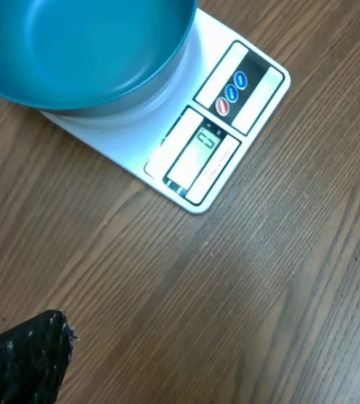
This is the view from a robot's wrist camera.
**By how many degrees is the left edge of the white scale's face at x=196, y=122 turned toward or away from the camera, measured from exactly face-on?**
toward by 3 degrees

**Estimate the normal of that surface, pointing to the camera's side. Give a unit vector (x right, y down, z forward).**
[0.00, -0.05, -1.00]

